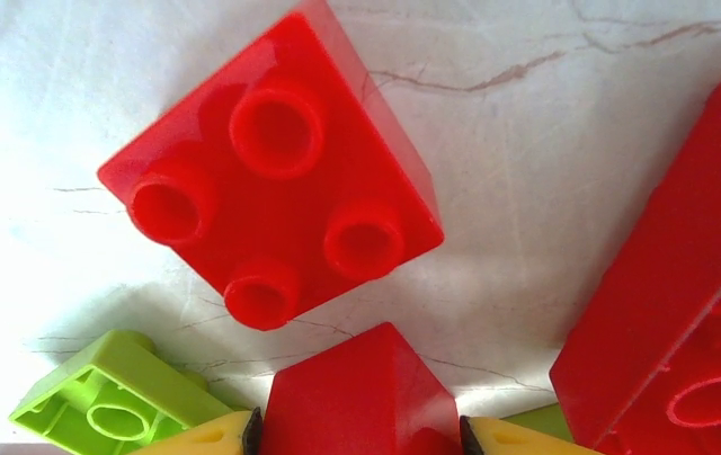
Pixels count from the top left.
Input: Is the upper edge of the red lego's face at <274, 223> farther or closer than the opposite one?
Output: closer
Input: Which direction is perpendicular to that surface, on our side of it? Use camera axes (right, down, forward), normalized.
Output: [-0.06, 0.48, -0.88]
